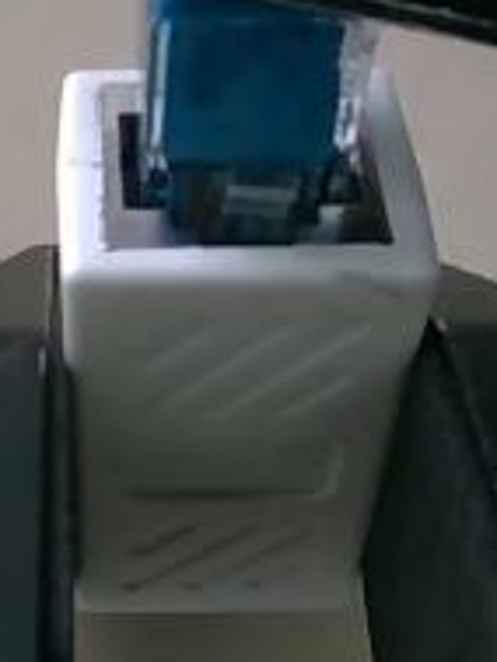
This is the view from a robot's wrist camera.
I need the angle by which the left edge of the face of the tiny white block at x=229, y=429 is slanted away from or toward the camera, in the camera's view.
toward the camera by 7°
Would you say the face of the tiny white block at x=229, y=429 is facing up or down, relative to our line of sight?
down
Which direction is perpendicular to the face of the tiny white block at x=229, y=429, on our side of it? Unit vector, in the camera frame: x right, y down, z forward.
[0.10, 0.65, -0.75]
